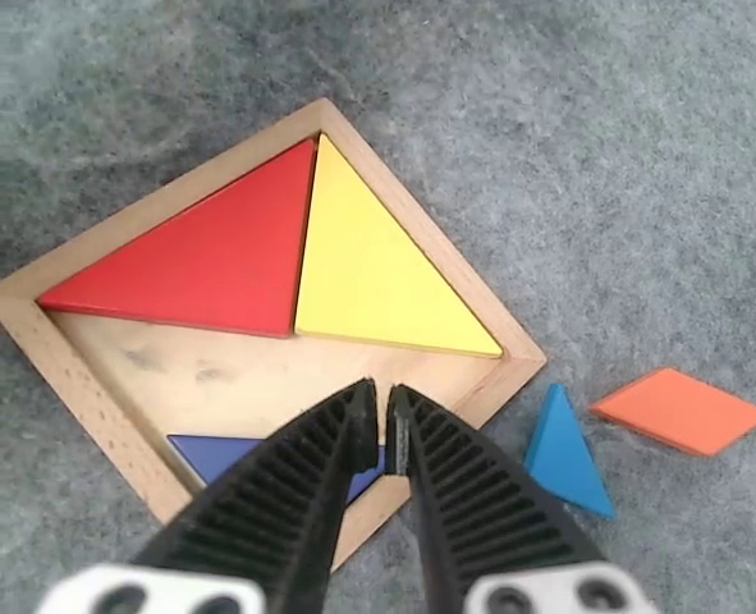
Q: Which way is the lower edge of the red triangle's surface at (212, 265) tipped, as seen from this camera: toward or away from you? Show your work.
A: Normal (right, down, forward): x=0.19, y=-0.27, z=-0.94
Result: Toward me.
